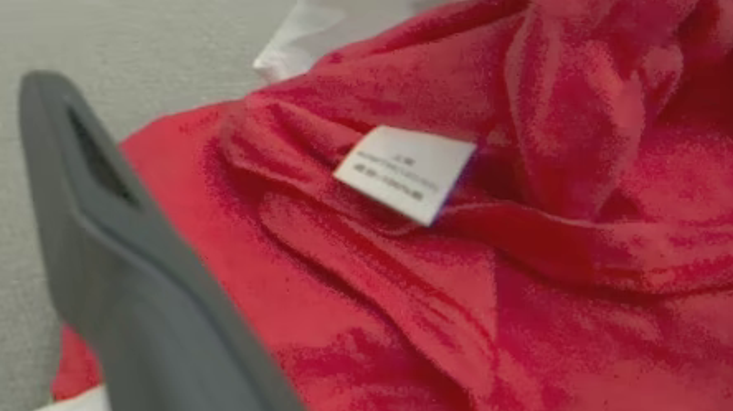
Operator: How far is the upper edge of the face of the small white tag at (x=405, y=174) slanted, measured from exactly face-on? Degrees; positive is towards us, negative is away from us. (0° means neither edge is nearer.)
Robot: -41
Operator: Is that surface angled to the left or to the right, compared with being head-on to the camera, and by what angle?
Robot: 10 deg right
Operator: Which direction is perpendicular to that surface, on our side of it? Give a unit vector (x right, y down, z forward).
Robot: x=0.12, y=-0.62, z=-0.78
